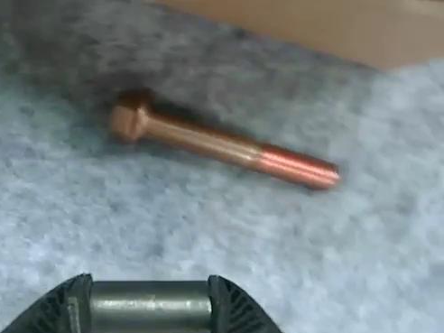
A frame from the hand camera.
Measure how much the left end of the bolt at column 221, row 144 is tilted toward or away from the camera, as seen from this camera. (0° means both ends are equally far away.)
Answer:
Toward by 11°
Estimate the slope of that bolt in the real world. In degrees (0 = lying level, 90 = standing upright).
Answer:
4°
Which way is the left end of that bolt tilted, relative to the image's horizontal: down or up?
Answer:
Up
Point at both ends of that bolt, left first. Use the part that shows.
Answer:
column 112, row 107 and column 338, row 182
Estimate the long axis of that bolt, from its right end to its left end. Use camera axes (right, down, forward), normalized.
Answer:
[-0.93, -0.32, -0.20]
